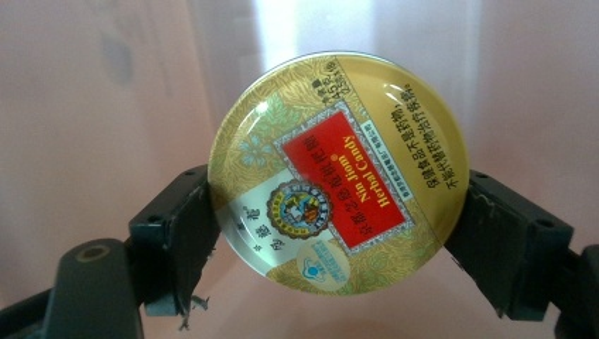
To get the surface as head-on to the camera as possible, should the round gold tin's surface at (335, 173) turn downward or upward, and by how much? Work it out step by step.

Normal (right, down, forward): [-0.05, 0.28, -0.96]
Result: turn it 17° up

